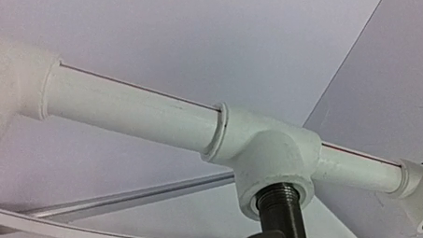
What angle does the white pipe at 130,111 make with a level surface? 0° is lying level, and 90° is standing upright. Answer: 0°
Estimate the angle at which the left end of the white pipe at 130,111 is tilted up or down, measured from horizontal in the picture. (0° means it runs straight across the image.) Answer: Up by 15°
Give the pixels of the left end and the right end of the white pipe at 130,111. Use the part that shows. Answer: 45,88 and 215,132
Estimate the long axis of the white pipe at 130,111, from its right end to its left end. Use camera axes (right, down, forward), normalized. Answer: (-0.92, -0.24, -0.31)
